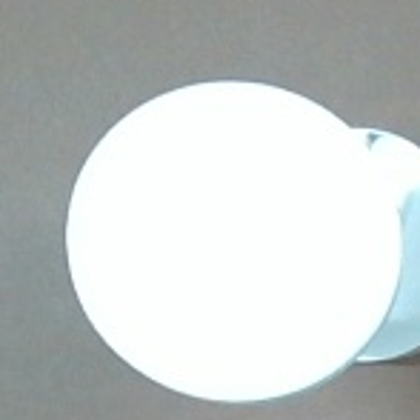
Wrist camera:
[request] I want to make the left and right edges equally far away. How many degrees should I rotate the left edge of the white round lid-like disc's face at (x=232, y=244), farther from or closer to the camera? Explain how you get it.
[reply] Normal (right, down, forward): x=-0.21, y=-0.26, z=-0.94
Result: turn it closer to the camera by 12°
